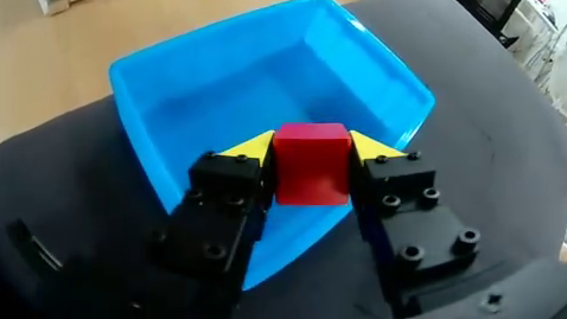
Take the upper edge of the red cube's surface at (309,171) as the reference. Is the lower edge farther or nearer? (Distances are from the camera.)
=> farther
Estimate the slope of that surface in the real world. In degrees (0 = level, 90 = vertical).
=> 45°
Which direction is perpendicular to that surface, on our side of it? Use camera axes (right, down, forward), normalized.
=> x=-0.11, y=0.41, z=-0.90
